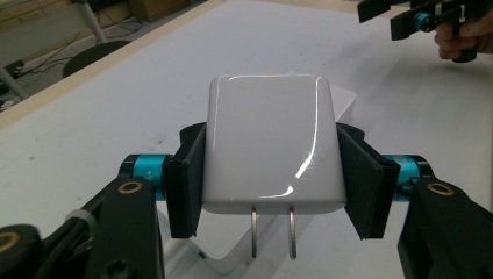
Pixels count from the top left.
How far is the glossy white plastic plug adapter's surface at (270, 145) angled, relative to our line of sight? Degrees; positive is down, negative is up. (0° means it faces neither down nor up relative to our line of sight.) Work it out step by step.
Normal (right, down, forward): (-0.05, -0.39, -0.92)
Result: -22
